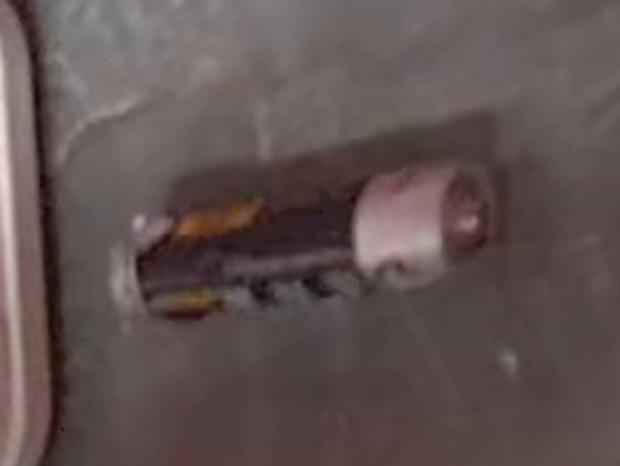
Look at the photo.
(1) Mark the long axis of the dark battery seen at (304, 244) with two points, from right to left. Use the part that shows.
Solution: (494, 213) and (124, 274)
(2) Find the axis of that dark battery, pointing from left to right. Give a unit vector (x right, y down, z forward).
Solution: (0.78, -0.08, -0.62)
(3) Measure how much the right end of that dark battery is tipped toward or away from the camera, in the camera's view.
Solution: Toward by 39 deg.
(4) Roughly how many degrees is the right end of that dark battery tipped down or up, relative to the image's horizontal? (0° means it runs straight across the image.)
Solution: Up by 9 deg.
